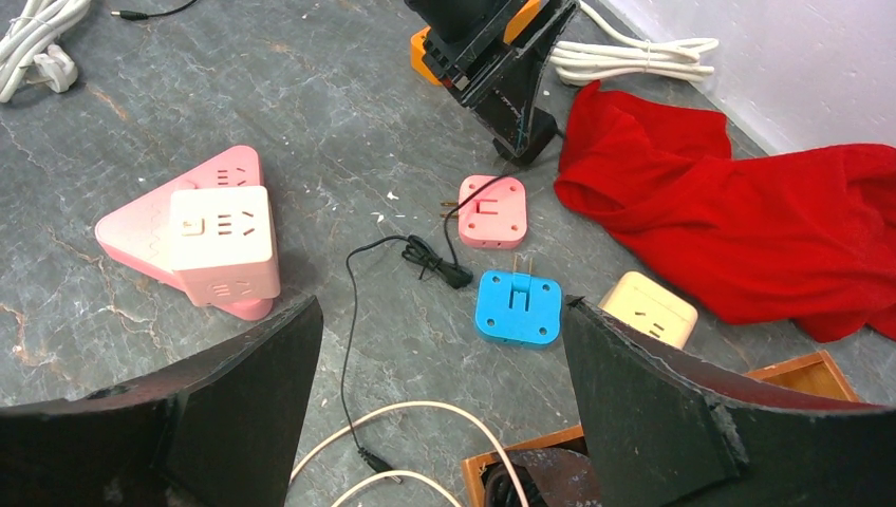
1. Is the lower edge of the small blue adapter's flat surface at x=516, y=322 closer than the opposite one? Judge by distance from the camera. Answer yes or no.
Yes.
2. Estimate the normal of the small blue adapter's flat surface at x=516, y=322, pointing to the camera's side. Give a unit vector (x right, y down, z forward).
[0.03, -0.46, -0.89]
